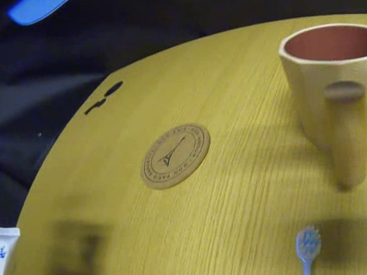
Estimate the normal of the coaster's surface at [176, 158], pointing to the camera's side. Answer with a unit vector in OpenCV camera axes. (-0.55, -0.62, -0.56)
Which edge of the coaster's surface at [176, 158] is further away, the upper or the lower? upper
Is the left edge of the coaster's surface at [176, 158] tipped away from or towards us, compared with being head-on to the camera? away
